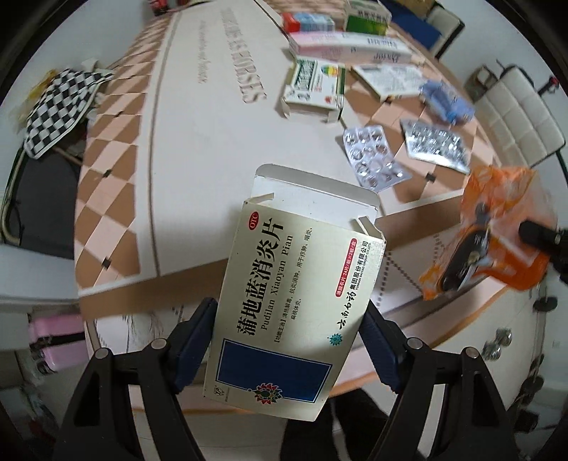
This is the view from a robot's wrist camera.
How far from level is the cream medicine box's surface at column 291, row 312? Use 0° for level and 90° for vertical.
11°
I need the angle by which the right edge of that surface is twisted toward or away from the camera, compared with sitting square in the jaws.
2° toward the camera
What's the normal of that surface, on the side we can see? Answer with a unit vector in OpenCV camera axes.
[-0.02, -0.03, -1.00]
